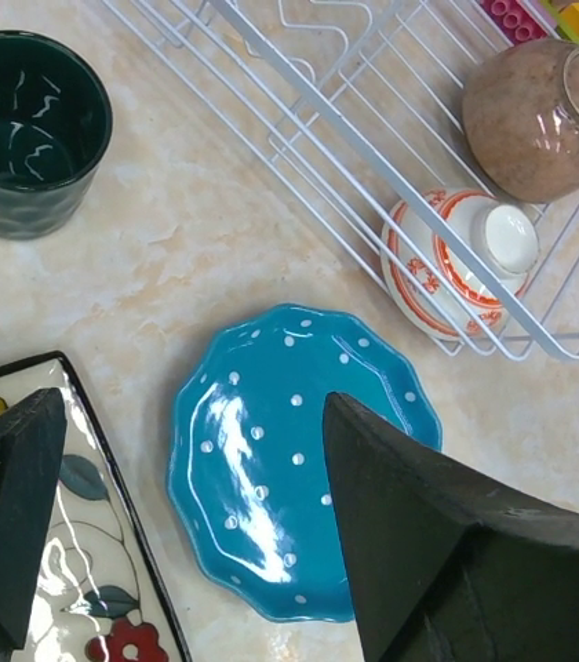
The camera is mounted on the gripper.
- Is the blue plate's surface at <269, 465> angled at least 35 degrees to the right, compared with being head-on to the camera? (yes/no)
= no
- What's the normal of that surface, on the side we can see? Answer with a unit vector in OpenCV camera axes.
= (0.48, -0.21, -0.85)
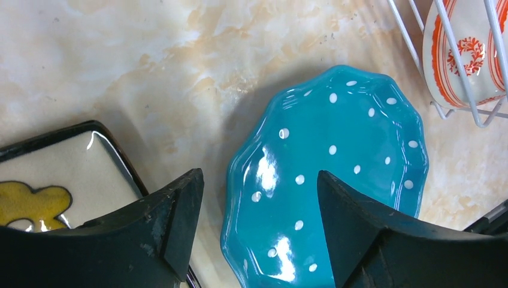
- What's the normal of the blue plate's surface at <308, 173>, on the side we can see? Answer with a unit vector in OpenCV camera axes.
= (0.42, 0.17, -0.89)
